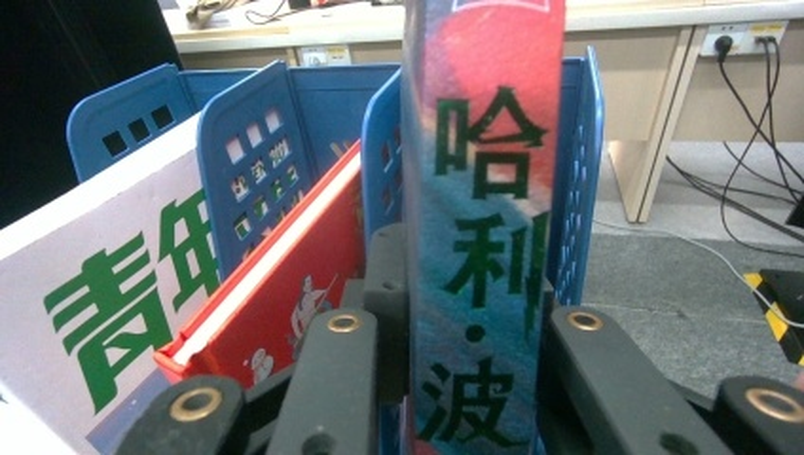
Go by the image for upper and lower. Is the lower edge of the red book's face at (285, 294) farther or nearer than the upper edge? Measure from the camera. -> farther
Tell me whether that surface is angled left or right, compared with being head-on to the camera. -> right
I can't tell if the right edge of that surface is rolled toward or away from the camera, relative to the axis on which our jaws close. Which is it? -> away
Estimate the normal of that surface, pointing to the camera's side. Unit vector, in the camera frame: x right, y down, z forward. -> (0.93, 0.14, -0.33)
